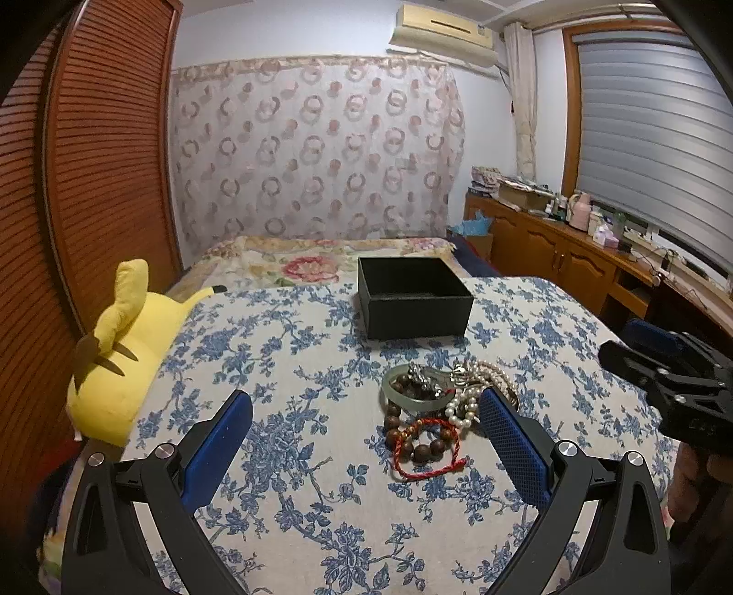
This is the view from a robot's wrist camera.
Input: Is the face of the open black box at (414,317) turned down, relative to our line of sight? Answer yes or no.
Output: Yes.
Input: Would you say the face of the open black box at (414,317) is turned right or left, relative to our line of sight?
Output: Right.
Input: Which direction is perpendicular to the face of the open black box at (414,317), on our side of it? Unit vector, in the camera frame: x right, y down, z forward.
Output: (0.11, 0.50, -0.86)
